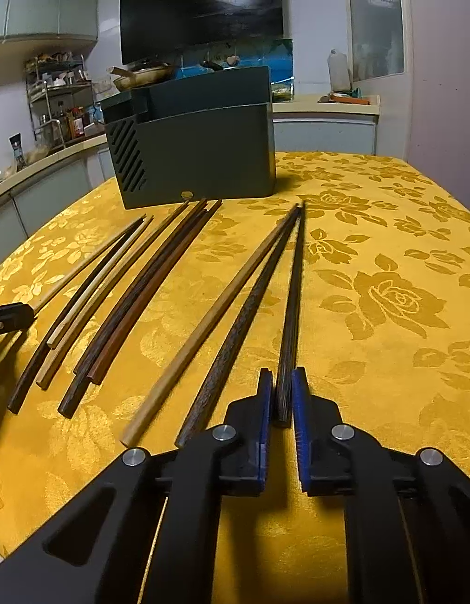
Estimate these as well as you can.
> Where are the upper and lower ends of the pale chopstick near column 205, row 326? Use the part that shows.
column 294, row 211 and column 125, row 445
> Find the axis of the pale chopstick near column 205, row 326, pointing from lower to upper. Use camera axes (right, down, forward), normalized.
[0.44, -0.63, 0.64]
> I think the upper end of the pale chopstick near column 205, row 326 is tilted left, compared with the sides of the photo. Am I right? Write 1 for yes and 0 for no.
0
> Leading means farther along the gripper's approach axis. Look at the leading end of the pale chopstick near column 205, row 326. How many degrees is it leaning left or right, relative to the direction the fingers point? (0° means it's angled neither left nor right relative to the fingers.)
right by 23°
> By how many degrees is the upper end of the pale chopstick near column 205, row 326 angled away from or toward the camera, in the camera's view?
away from the camera by 44°
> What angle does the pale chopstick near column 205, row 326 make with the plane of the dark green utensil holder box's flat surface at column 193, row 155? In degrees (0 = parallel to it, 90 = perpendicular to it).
74°
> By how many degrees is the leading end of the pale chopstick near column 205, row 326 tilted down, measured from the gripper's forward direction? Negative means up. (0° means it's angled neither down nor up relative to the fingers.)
-29
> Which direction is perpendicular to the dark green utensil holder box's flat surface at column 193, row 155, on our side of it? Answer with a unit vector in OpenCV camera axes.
[-0.17, 0.68, -0.72]
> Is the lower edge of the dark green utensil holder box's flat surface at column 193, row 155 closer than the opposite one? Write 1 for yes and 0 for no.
0
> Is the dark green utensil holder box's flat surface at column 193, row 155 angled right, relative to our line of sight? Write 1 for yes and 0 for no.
0
